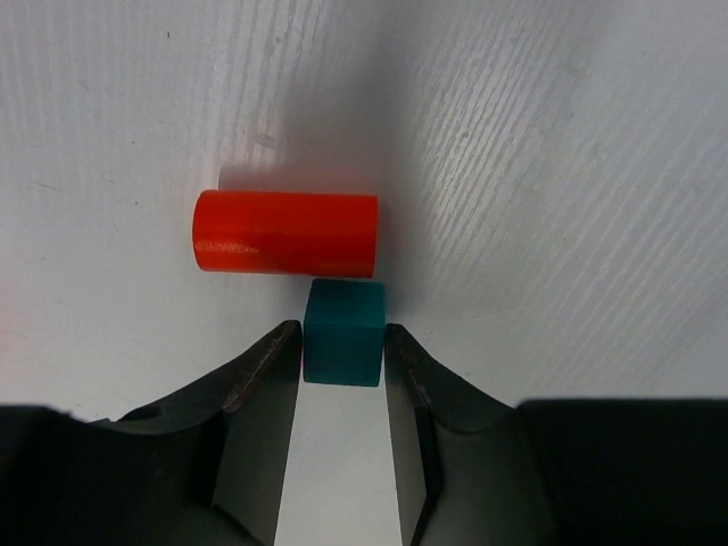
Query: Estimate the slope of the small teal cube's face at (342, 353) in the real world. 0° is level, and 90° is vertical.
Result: 2°
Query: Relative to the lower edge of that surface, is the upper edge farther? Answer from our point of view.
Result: No
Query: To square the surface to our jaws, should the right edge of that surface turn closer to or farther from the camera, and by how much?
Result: Turn it 1° closer to the camera
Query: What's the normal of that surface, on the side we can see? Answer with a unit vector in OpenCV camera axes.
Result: x=0.01, y=0.53, z=-0.85
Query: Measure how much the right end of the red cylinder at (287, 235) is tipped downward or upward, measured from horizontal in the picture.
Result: 3° down
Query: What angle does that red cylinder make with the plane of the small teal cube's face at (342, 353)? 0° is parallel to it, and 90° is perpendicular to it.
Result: 0°
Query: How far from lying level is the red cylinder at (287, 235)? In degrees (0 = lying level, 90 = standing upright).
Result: 1°
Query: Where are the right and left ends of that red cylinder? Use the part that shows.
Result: (376, 240) and (192, 231)
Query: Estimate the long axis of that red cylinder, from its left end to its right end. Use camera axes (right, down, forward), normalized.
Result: x=1.00, y=0.05, z=0.05
